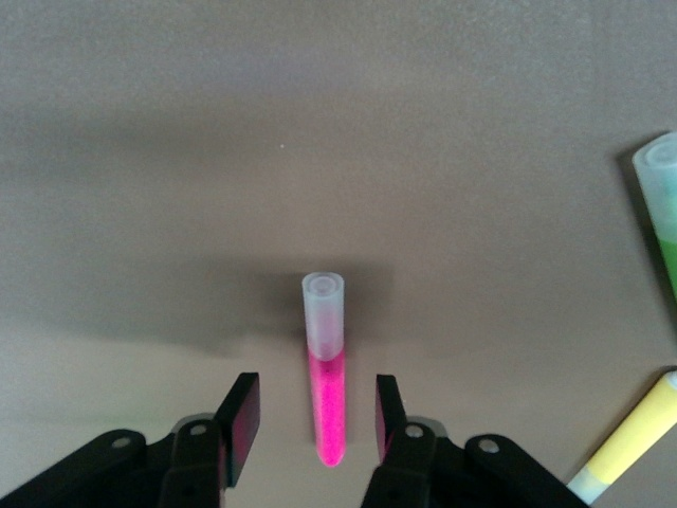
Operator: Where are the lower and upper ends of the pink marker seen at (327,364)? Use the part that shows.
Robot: (332,466) and (322,272)
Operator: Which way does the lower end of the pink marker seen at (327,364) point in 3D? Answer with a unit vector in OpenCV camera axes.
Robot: x=0.01, y=0.80, z=0.60
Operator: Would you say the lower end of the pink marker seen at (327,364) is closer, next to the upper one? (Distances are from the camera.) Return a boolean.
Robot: false
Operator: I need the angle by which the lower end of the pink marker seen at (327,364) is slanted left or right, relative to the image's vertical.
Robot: 3 degrees right
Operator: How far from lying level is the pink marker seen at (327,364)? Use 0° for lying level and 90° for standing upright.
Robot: 0 degrees
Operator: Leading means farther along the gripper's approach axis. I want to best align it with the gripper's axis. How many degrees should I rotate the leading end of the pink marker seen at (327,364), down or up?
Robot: turn it 57 degrees up
